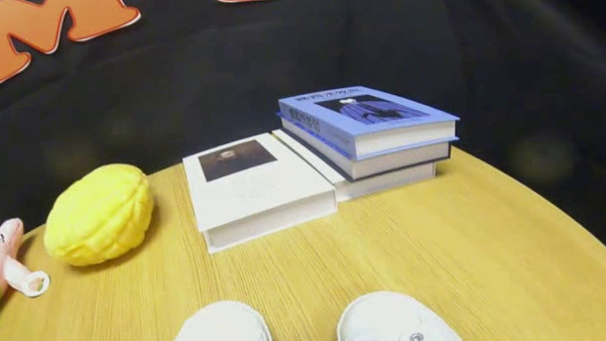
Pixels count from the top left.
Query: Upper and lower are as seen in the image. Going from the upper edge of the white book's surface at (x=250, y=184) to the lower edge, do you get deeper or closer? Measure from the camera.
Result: Closer.
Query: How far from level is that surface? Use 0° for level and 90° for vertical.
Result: 0 degrees.
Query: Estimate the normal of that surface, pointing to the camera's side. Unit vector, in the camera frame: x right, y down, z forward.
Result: (-0.17, -0.88, -0.45)
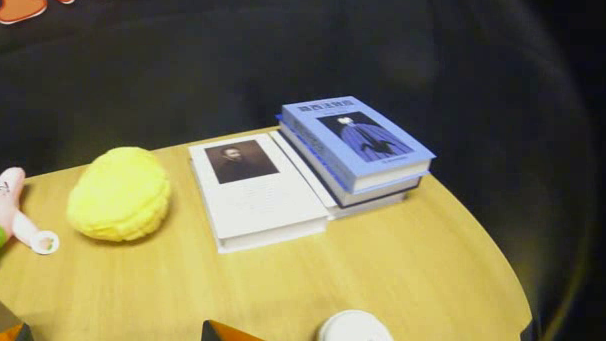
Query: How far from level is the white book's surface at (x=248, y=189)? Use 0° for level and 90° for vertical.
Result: 0 degrees.
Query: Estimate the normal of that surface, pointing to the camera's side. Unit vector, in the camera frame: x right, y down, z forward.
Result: (0.05, -0.82, -0.56)
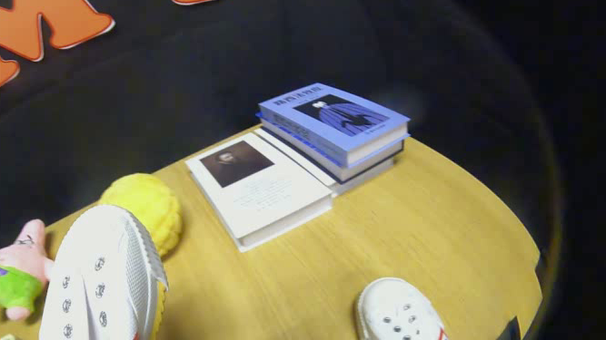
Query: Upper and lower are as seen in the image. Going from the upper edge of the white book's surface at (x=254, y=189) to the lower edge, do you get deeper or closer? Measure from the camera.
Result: Closer.
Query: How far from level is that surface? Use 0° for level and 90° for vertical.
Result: 0 degrees.
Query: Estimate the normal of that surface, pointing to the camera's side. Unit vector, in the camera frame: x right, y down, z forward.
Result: (-0.12, -0.79, -0.60)
